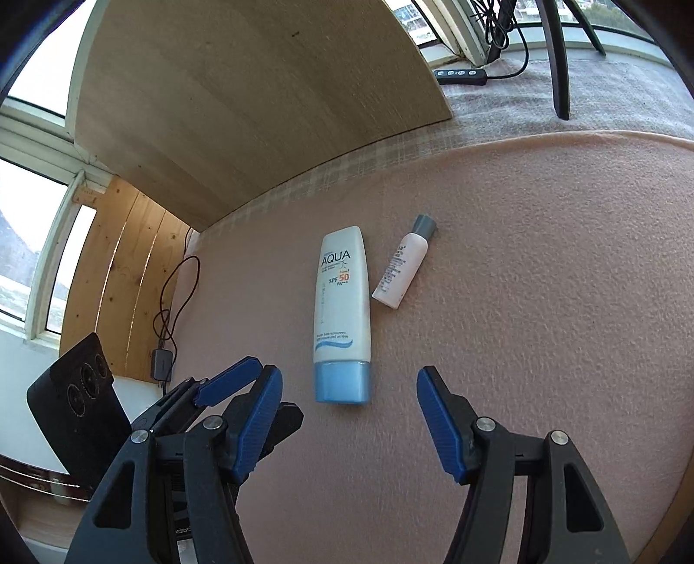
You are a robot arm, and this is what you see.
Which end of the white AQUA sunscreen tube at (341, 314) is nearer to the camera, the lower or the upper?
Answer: Lower.
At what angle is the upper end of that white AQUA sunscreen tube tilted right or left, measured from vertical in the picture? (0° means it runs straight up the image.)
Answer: 0°.
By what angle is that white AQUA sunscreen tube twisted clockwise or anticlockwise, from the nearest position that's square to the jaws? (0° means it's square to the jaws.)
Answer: 1° anticlockwise.
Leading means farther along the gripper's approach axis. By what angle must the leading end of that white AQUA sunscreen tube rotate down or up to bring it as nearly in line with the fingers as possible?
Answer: Turn it 55° down.
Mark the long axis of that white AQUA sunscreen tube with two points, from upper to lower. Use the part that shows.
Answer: (340, 226) and (342, 403)
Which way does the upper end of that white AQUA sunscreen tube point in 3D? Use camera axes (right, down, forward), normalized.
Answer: [-0.01, -0.91, 0.41]
